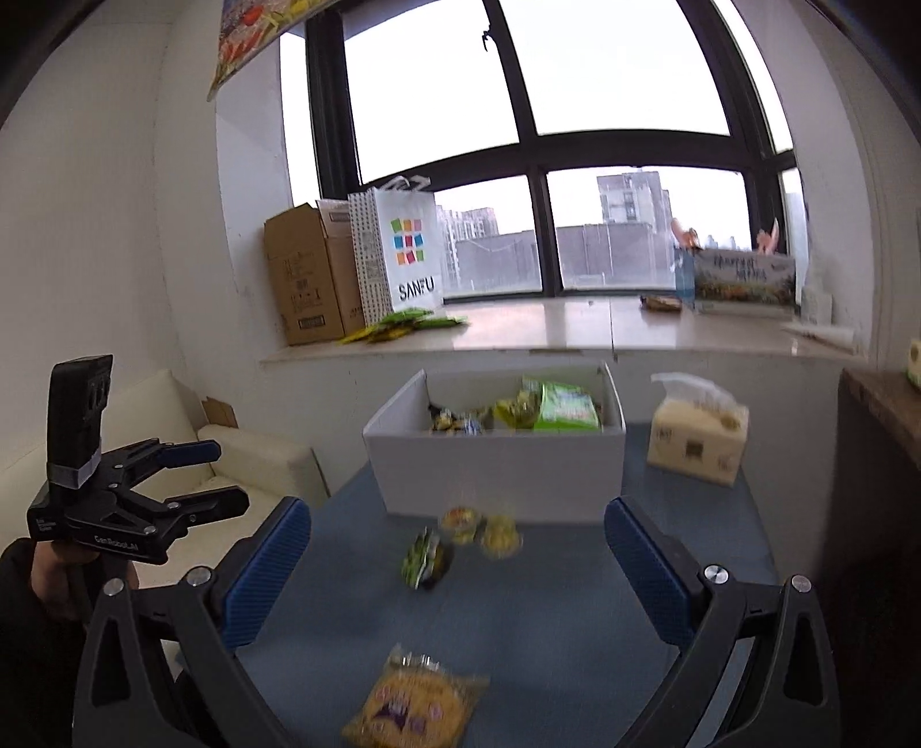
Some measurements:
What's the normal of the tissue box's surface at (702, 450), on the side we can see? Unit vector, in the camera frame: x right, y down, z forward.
(-0.71, 0.31, -0.64)
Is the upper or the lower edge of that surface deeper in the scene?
the lower edge
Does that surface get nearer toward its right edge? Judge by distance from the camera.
yes
